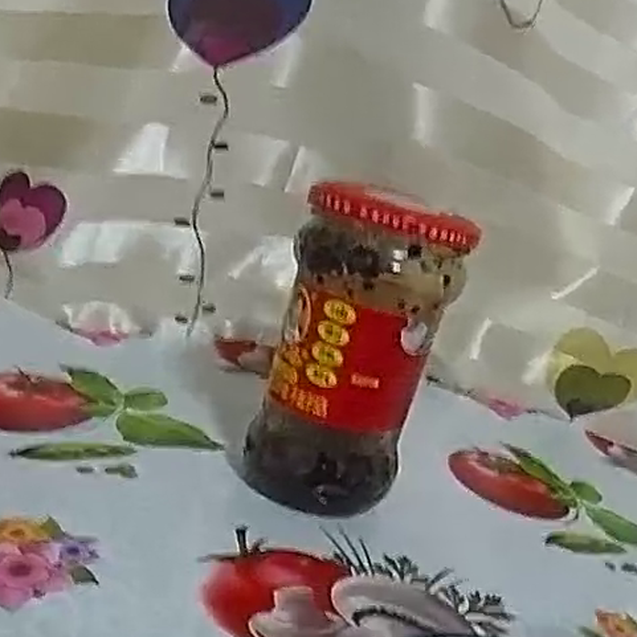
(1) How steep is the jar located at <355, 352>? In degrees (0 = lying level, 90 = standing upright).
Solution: 90°
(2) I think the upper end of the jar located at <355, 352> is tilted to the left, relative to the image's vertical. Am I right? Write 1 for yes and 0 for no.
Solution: 0
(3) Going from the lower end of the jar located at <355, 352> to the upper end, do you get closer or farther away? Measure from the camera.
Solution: closer
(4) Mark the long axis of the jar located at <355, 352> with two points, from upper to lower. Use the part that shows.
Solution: <404, 197> and <308, 512>
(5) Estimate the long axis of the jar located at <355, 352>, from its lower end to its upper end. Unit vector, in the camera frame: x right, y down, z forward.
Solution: x=0.24, y=-0.93, z=-0.27
